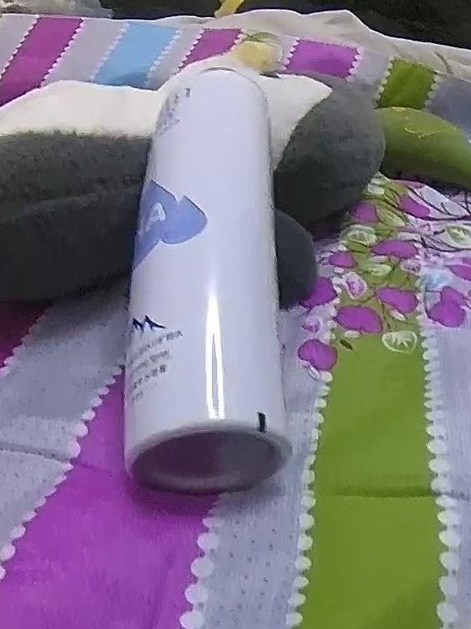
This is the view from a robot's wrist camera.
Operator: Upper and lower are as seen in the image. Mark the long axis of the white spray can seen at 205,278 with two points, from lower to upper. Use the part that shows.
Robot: 215,493 and 219,65
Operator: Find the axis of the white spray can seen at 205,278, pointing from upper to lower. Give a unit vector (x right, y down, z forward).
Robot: [0.06, 0.80, -0.60]
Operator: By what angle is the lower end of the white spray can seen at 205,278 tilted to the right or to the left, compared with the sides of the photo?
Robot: 1 degree left.
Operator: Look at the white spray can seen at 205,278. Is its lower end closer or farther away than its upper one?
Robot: Closer.
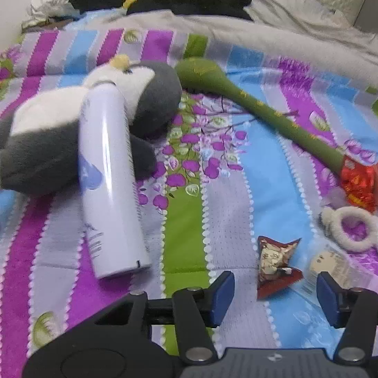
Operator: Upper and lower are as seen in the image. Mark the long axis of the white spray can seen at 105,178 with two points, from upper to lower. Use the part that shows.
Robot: 104,81 and 122,275
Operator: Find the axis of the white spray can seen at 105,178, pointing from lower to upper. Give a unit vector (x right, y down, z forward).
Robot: [-0.23, -0.92, 0.33]
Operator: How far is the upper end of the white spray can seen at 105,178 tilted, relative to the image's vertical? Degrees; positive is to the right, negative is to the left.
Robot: -5
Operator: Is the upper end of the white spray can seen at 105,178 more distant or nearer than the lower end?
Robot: More distant.
